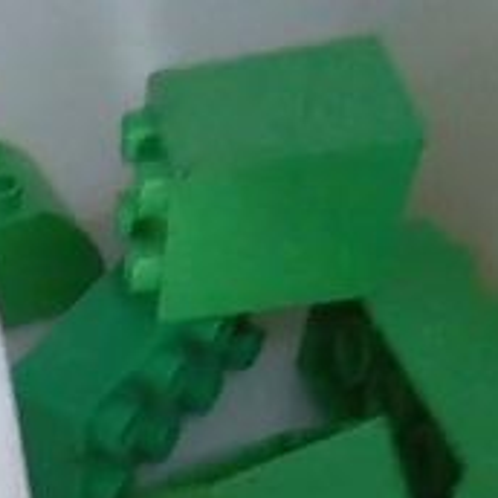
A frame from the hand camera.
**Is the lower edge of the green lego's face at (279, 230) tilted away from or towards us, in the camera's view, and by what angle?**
away from us by 35°

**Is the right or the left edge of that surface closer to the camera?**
the left edge

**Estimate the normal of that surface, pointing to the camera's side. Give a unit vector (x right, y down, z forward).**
x=0.21, y=0.57, z=-0.80

